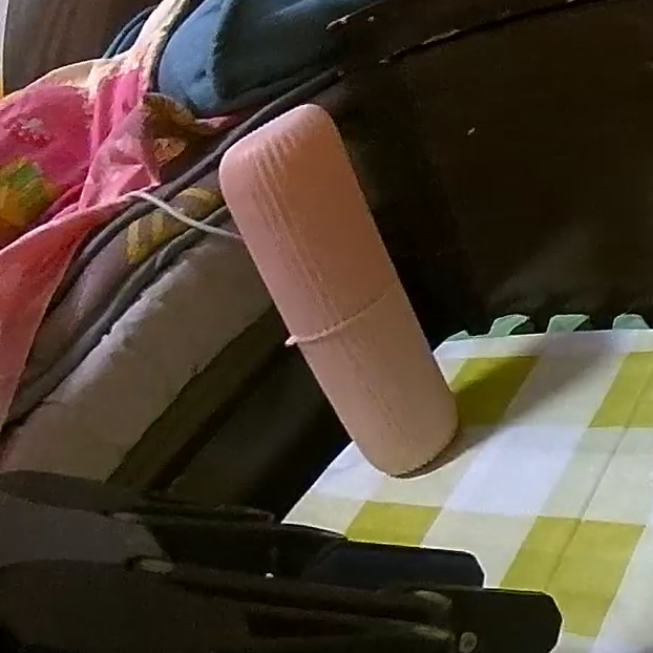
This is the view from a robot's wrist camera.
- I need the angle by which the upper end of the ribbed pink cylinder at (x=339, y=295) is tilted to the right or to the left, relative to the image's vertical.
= 26 deg left.
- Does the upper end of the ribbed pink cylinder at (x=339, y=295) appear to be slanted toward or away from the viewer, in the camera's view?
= Toward.
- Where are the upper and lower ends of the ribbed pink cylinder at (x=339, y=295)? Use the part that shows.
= (x=266, y=124) and (x=427, y=462)
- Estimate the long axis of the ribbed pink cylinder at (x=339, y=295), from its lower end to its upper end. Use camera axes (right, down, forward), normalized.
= [-0.47, -0.81, -0.34]
